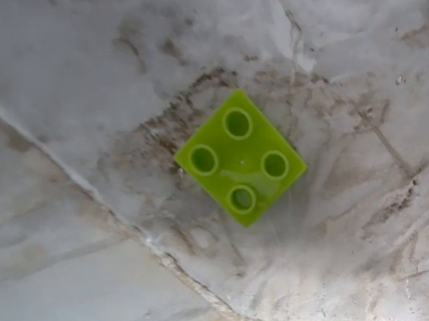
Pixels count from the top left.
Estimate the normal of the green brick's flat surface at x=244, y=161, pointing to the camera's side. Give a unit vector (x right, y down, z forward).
(-0.17, 0.05, -0.98)

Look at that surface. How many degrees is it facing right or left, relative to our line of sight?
left by 6°

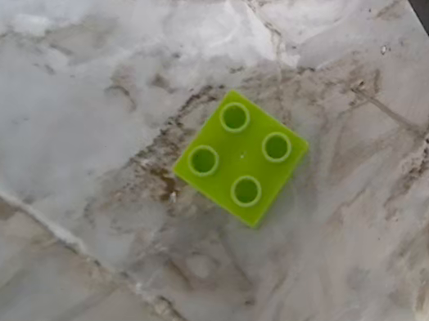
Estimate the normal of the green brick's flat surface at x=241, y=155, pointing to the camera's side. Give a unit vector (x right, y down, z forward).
(-0.10, -0.13, -0.99)

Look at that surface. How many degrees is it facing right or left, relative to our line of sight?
left by 3°

